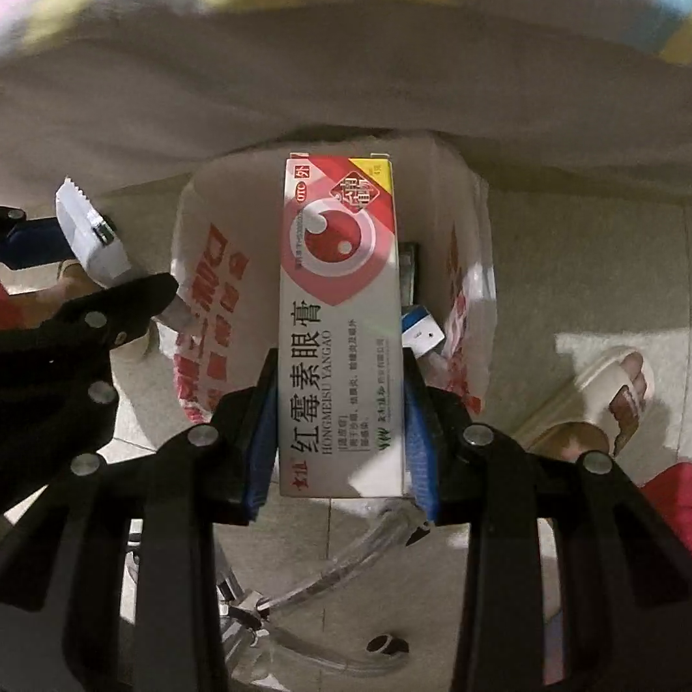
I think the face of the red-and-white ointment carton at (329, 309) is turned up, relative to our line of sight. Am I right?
yes
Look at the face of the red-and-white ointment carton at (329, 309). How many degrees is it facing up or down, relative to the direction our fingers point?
up by 34°
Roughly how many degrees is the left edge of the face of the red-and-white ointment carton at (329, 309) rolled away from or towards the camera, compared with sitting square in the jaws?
towards the camera by 1°
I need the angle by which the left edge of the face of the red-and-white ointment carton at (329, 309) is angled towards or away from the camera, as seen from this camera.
0°
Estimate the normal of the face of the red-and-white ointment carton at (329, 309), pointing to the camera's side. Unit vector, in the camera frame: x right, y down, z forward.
(0.04, -0.13, -0.99)
